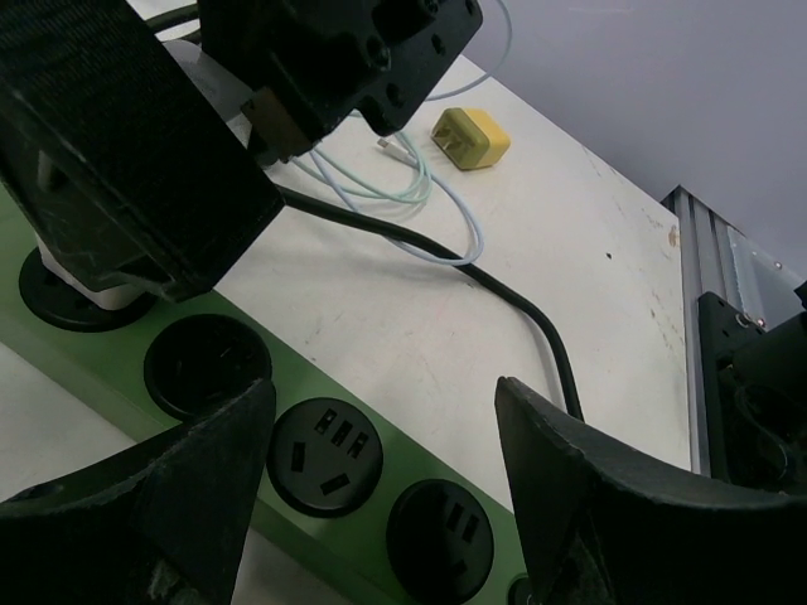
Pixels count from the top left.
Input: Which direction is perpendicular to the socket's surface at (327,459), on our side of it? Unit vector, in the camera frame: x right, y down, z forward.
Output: [0.44, -0.56, -0.70]
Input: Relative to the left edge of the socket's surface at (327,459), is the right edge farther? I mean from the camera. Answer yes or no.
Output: Yes
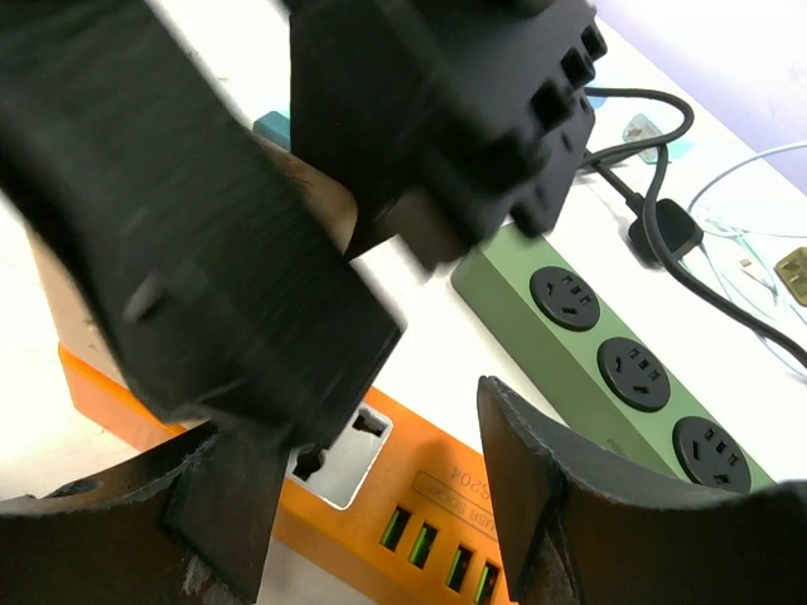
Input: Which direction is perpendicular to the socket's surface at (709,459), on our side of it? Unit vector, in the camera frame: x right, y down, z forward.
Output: [0.31, -0.55, -0.78]
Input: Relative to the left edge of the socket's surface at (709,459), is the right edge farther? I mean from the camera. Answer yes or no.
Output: Yes
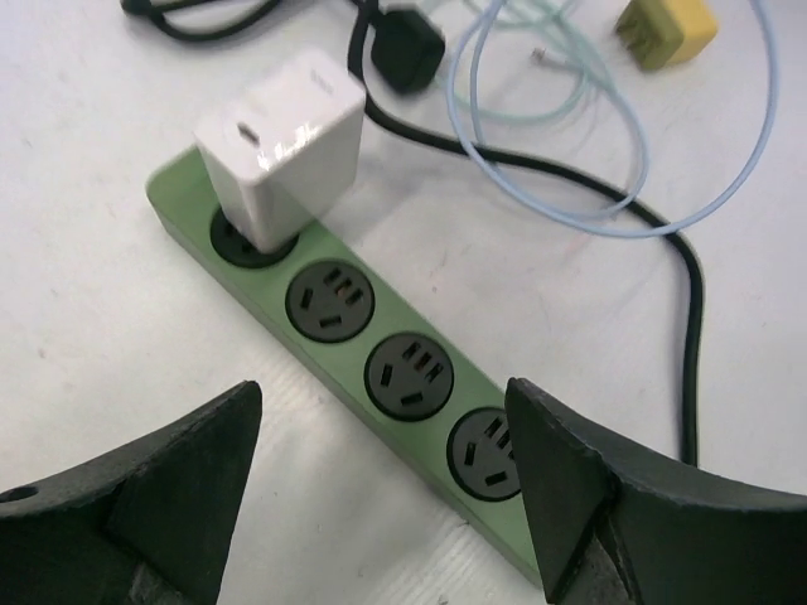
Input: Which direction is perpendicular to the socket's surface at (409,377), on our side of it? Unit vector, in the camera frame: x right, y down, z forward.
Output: [0.15, -0.32, -0.93]
